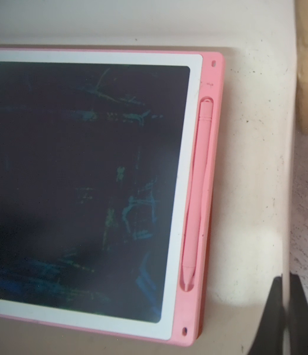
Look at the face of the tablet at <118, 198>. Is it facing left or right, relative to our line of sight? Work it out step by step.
Normal (right, down, forward): [-0.60, -0.08, -0.80]
Result: Left.
